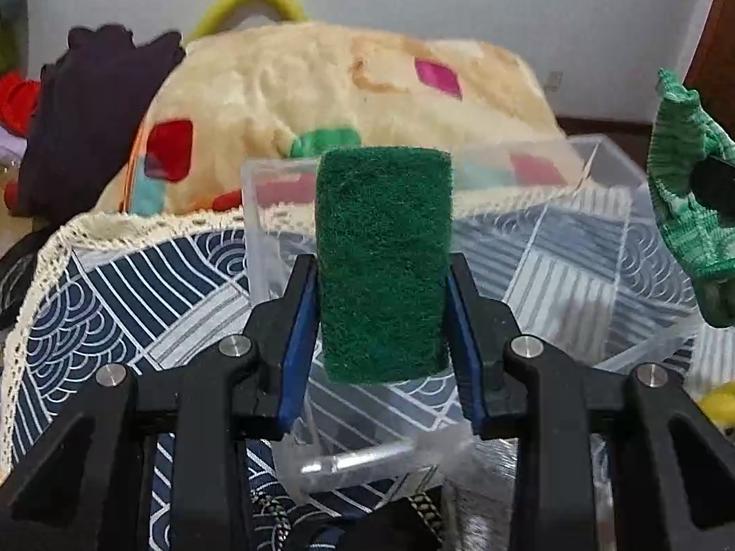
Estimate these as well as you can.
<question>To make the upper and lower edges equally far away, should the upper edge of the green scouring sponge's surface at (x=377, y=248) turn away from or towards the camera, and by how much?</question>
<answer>turn it away from the camera by 7°</answer>
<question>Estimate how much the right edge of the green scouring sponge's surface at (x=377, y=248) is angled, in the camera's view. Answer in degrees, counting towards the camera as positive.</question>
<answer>-2</answer>
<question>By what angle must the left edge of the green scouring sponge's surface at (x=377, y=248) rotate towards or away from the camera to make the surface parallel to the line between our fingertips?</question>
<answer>turn it away from the camera by 2°</answer>
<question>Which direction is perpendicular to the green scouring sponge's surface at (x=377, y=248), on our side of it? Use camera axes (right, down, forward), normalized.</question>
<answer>[0.01, 0.19, -0.98]</answer>
